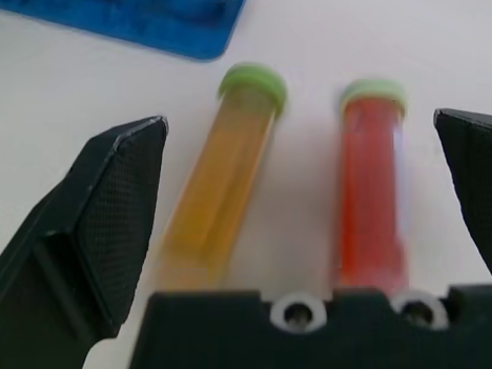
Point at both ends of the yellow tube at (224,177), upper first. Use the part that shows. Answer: (264,67) and (180,296)
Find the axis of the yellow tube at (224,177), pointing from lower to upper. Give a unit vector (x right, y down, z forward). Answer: x=0.27, y=-0.85, z=0.45
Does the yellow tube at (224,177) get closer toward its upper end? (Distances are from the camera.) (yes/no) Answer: no
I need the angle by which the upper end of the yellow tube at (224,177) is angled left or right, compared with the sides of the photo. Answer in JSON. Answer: {"direction": "right", "degrees": 20}
